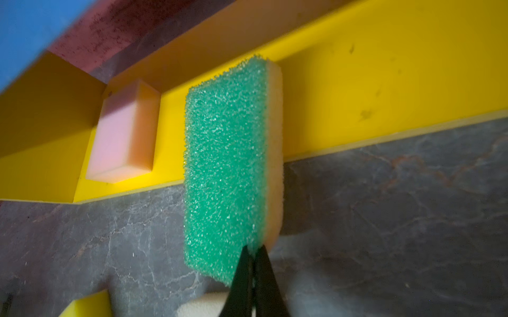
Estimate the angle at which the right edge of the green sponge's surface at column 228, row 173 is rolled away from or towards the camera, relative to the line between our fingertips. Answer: towards by 34°
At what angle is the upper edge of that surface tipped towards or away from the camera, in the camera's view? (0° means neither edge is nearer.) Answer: away by 4°
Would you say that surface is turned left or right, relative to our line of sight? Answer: left
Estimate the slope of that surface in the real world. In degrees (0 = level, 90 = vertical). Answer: 12°
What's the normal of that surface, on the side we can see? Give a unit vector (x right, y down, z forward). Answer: [-0.54, -0.11, -0.84]
